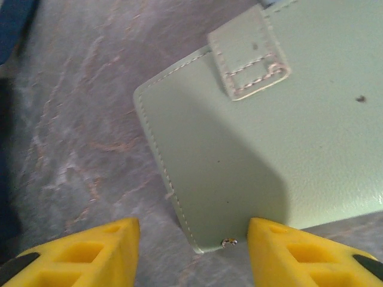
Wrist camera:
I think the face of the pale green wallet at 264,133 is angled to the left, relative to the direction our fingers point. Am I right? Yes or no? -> yes
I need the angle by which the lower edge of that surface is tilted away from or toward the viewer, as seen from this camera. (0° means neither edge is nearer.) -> toward by 3 degrees
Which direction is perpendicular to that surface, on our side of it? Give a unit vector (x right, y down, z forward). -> [-0.36, 0.00, -0.93]
